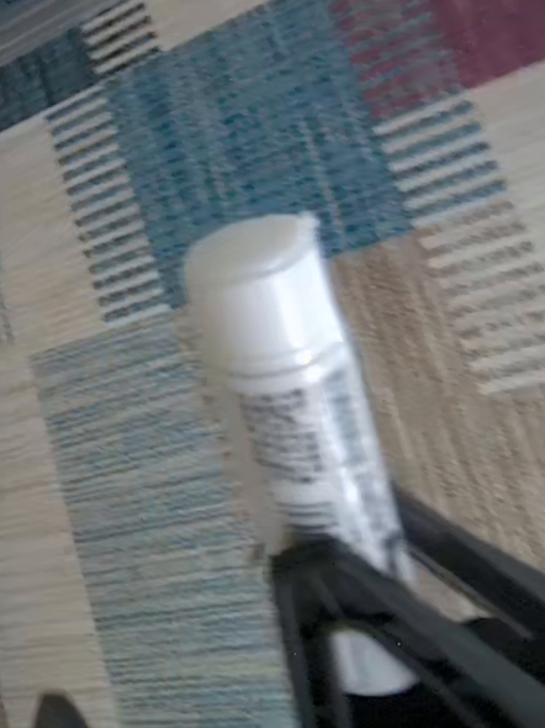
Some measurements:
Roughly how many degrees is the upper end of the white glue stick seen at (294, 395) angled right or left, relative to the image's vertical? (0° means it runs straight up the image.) 20° left
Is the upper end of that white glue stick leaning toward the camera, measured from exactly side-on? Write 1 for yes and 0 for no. 1
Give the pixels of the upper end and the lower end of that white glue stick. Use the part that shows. (230, 225) and (364, 585)
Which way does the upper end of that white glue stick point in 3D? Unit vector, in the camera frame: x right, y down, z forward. x=-0.28, y=-0.84, z=-0.46
